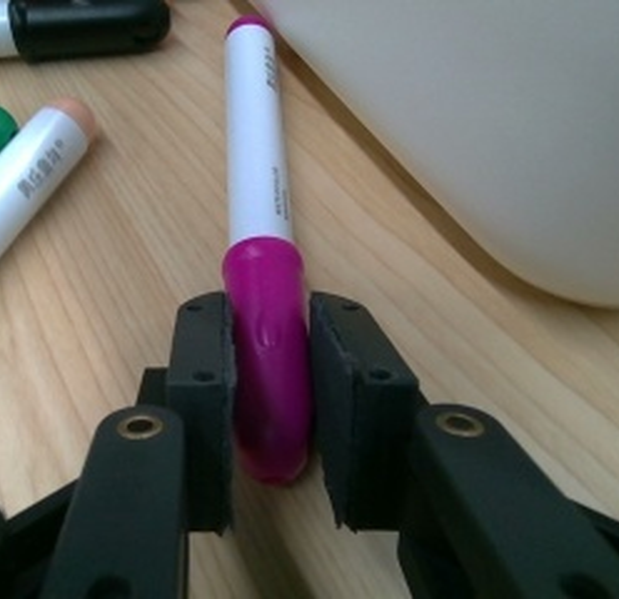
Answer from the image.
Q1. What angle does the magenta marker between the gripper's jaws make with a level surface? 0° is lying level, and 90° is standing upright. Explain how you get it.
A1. Ends: upper (x=246, y=18); lower (x=277, y=483)
Axis, lower to upper (right, down, forward): [-0.10, -0.85, 0.51]
Up: [0.14, -0.54, -0.83]
Result: 1 deg

